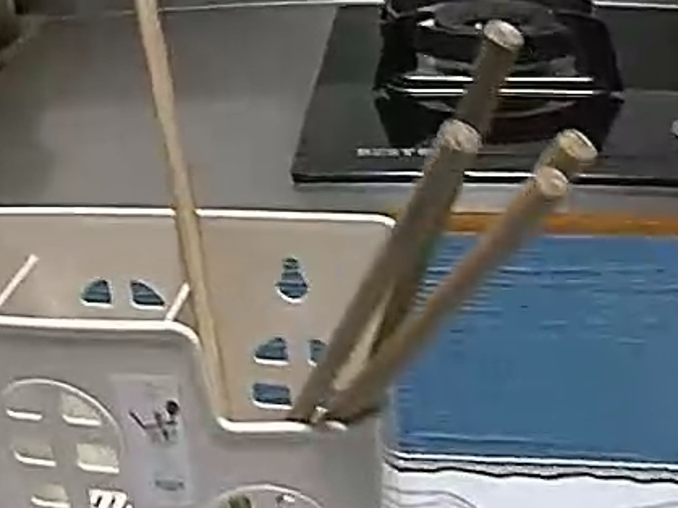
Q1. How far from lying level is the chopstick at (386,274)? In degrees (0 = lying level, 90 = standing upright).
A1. 61 degrees

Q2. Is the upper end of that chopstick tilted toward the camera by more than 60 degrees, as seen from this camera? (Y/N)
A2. N

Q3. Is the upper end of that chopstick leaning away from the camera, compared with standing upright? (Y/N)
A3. N

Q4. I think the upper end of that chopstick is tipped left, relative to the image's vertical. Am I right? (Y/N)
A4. N

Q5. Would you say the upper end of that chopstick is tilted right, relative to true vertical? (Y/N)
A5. Y

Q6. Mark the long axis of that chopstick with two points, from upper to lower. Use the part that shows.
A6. (475,128) and (296,420)

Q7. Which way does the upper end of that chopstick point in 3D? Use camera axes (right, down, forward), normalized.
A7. [0.32, -0.59, -0.74]

